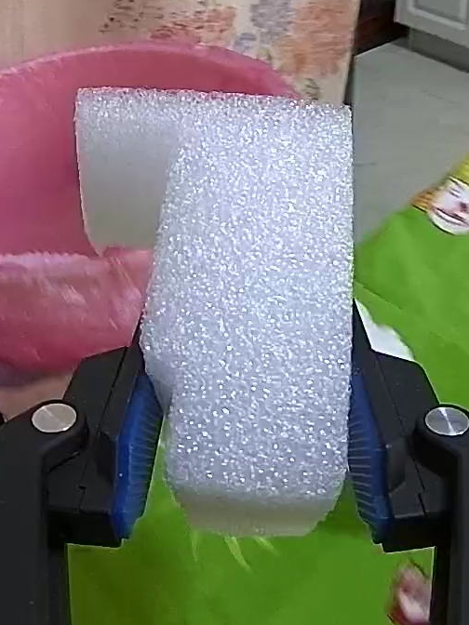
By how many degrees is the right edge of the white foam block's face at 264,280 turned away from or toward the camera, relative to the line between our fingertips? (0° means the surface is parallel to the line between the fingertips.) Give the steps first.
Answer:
Normal (right, down, forward): [-0.01, -0.37, -0.93]
Line between the fingertips: [1.00, 0.00, -0.02]
Result: 0 degrees.
